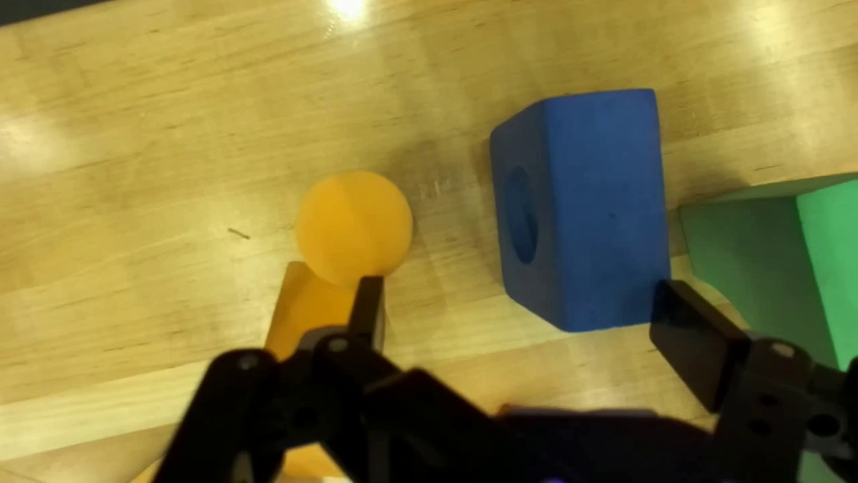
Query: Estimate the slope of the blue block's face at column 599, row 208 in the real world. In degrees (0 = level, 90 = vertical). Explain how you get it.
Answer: Normal (right, down, forward): x=0.00, y=0.05, z=-1.00
Up: x=-0.01, y=0.02, z=-1.00
Result: 2°
